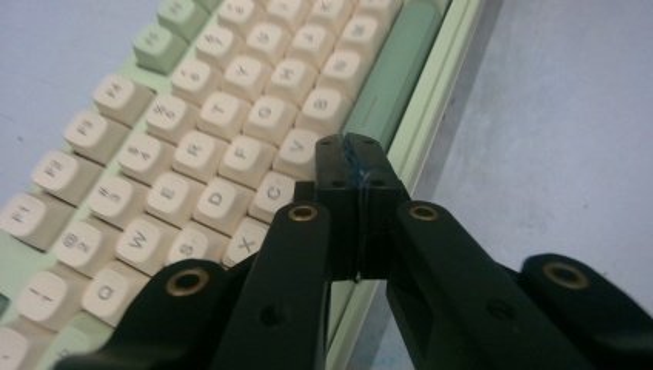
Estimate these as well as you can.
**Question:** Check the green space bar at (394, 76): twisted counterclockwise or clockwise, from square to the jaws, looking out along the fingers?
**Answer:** clockwise

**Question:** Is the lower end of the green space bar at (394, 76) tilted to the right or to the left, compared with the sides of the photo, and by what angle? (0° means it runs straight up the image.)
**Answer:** 26 degrees to the left

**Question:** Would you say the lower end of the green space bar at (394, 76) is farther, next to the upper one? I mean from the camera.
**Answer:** no

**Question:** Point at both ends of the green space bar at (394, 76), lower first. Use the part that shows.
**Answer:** (362, 140) and (430, 1)

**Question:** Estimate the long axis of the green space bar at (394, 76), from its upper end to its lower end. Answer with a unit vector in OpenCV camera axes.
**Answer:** (-0.43, 0.85, -0.30)

